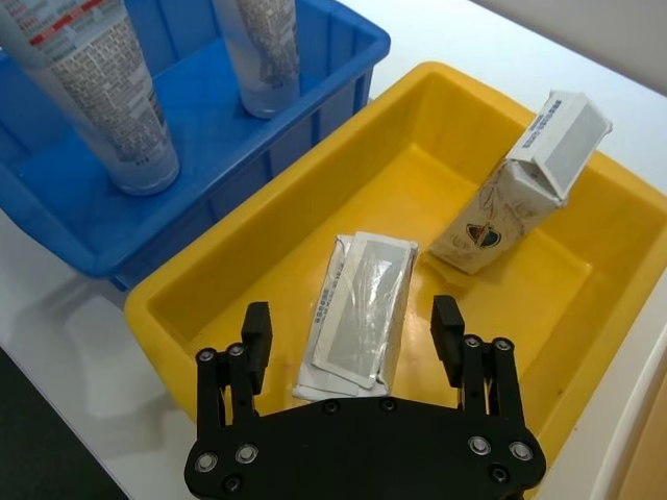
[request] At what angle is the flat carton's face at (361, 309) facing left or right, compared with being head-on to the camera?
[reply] Right by 4 deg
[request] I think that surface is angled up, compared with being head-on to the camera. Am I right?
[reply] Yes
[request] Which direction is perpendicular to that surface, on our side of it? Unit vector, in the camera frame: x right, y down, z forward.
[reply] [0.01, -0.42, -0.91]
